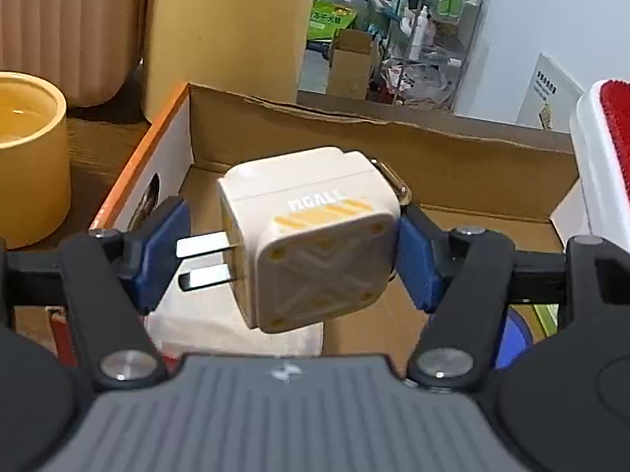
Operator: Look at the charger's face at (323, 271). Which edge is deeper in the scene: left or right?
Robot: Right
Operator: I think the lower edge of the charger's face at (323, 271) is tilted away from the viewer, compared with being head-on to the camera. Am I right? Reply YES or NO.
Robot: YES
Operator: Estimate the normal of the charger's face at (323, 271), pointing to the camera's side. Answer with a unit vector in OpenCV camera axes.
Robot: (0.32, 0.65, -0.69)
